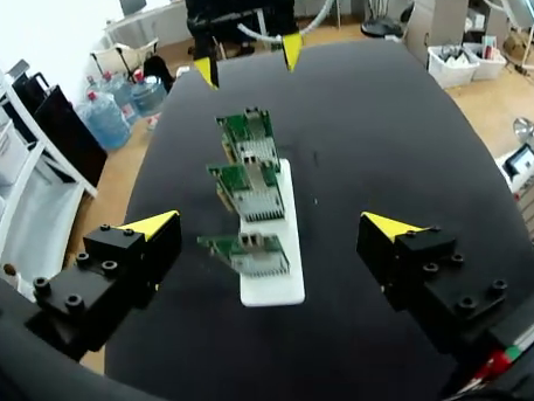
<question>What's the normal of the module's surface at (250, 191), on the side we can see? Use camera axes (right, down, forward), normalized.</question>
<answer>[0.02, 0.85, -0.53]</answer>
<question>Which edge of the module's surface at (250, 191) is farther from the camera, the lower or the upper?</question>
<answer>the lower edge</answer>
